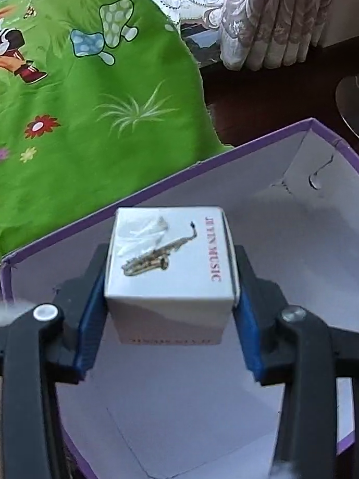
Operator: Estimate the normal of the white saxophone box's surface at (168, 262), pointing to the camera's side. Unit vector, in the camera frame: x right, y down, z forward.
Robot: [0.02, -0.60, -0.80]
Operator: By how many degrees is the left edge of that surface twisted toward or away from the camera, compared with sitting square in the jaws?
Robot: 0 deg
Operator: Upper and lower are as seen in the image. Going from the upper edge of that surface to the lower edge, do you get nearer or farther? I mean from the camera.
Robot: nearer
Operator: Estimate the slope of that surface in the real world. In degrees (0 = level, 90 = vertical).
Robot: 18 deg
